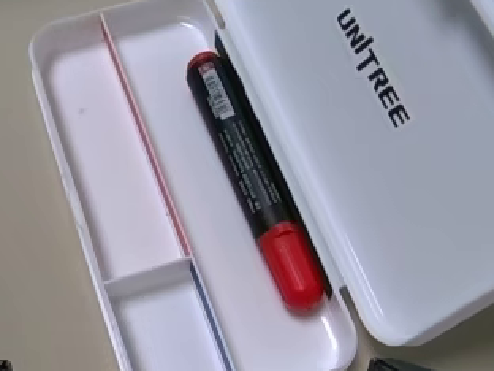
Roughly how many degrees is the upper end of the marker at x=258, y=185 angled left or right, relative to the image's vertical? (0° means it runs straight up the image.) 24 deg left
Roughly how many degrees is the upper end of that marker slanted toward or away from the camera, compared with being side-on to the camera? 28 deg away from the camera
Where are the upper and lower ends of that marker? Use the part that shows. x=199, y=54 and x=312, y=310
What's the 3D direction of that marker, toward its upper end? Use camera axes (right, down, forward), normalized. [-0.37, -0.81, 0.46]
